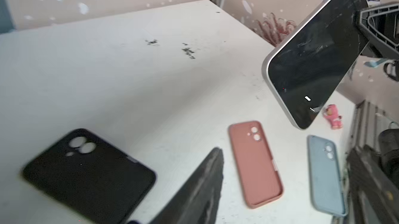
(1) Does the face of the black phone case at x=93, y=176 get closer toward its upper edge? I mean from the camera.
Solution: Nope.
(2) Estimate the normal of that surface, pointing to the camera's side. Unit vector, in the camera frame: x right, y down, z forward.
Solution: [0.15, -0.62, -0.77]
